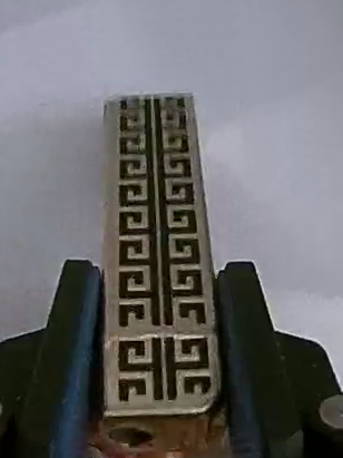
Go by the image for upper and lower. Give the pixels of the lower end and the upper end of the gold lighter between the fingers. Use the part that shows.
(162, 425) and (154, 94)

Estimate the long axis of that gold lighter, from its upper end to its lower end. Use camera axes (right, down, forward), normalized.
(0.03, 0.74, -0.67)

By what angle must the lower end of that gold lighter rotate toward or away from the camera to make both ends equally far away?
Turn it away from the camera by 43 degrees.

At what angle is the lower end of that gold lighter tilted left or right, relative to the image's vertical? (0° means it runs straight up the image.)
Right by 1 degree.

